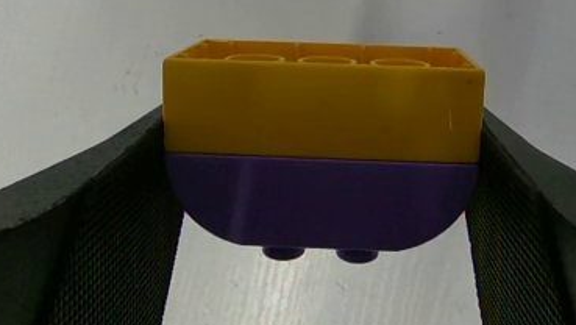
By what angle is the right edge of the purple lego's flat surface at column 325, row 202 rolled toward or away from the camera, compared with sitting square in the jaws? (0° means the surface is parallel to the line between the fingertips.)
0 deg

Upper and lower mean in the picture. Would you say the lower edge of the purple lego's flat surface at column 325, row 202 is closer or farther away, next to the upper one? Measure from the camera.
farther away

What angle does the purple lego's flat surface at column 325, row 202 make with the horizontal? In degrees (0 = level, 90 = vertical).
20 deg

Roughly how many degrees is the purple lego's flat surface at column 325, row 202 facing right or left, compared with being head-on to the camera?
left by 4 deg

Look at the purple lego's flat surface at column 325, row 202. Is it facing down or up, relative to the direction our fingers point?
up

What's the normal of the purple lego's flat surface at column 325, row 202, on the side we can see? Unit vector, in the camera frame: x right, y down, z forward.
[-0.11, 0.43, -0.90]

